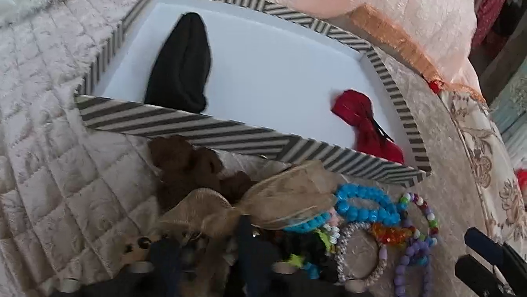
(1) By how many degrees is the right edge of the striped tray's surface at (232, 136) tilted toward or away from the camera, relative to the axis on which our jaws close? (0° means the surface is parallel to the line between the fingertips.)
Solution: toward the camera by 6°
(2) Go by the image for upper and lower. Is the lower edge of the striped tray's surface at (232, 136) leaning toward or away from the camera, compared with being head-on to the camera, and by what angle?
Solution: away from the camera by 57°
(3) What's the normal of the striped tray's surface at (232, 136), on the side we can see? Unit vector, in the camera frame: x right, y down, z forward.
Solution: (0.00, 0.86, -0.51)
